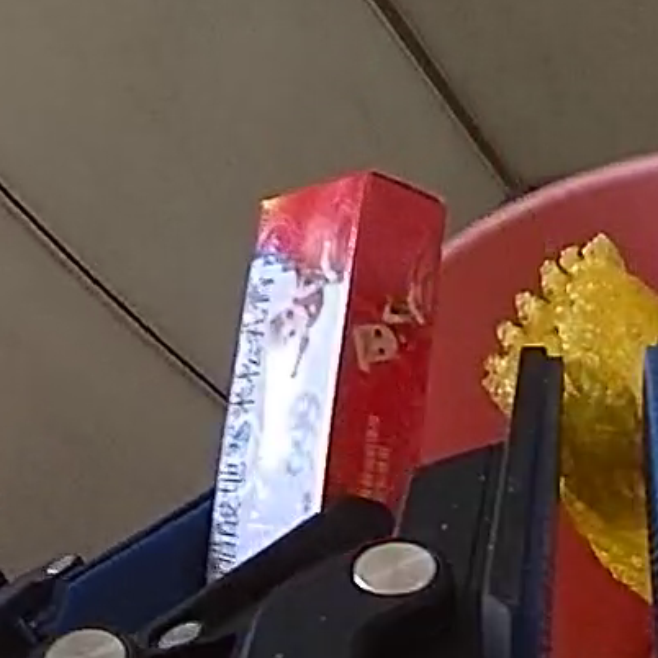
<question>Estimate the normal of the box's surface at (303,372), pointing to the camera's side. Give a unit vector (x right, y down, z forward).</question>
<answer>x=-0.78, y=-0.25, z=-0.58</answer>
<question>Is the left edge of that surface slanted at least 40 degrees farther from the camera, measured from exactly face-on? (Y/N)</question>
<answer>Y</answer>
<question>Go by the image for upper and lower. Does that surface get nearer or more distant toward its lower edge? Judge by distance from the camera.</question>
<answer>Nearer</answer>
